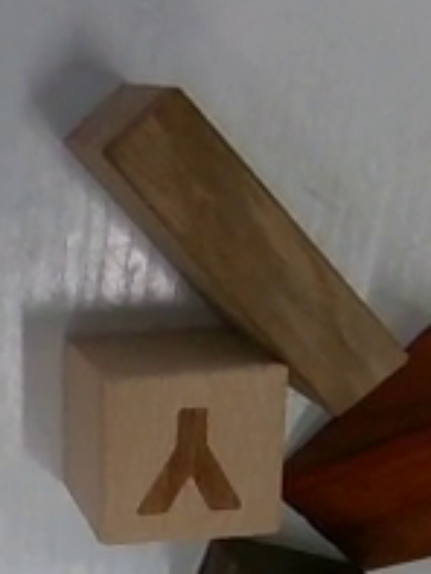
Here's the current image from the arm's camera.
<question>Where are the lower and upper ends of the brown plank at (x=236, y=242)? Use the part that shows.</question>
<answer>(x=371, y=389) and (x=105, y=101)</answer>
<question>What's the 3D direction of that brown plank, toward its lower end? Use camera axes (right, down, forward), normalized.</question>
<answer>[0.63, 0.71, 0.31]</answer>
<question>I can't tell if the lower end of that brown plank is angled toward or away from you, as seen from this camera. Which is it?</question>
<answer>away</answer>
